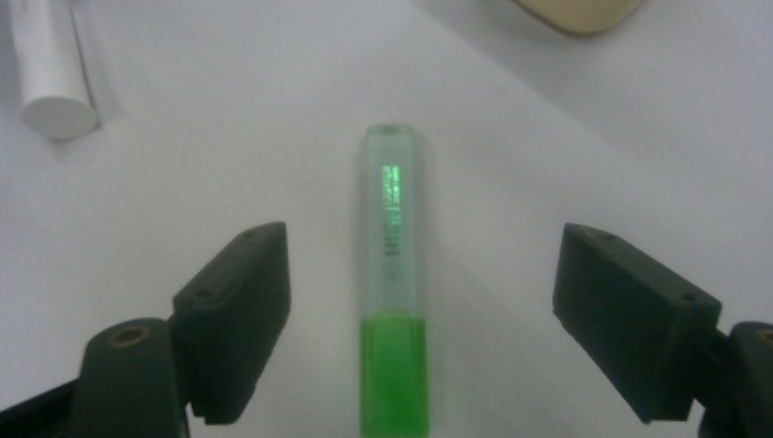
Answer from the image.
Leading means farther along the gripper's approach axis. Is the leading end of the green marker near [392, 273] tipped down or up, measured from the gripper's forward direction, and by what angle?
53 deg up.
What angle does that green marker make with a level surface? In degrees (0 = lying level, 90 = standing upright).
0 deg.
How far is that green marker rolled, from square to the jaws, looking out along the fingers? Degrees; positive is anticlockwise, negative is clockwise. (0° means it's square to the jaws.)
1
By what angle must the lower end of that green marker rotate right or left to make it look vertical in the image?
Turn it 1 deg left.
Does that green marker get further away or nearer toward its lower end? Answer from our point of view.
Nearer.
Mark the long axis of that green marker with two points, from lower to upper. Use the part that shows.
[395, 437] and [388, 124]
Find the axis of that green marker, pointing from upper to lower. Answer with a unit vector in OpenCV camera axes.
x=0.02, y=0.94, z=-0.33
